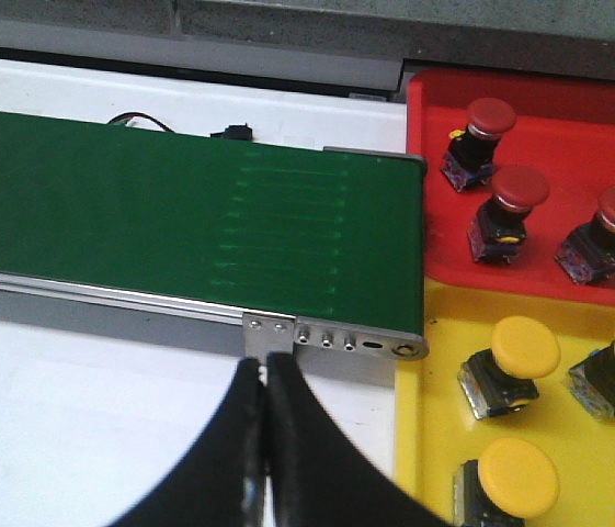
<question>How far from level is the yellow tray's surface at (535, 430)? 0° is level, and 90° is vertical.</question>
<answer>0°</answer>
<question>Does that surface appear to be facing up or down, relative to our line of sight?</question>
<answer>up</answer>
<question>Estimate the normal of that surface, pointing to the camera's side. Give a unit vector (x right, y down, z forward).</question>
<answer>[0.05, -0.57, -0.82]</answer>
